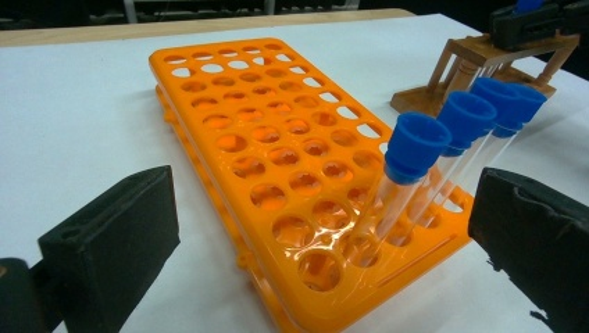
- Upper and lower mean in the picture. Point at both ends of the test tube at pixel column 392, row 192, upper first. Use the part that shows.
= column 430, row 117 and column 355, row 264
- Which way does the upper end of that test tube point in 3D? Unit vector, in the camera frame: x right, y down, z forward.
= (0.05, -0.65, -0.76)
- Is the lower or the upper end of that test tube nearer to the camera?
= Upper
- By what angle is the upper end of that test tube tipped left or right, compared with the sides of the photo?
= Right by 27°
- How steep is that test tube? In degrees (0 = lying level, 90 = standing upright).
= 83°
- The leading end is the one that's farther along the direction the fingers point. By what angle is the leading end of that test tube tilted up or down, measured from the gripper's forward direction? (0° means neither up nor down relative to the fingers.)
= Down by 58°
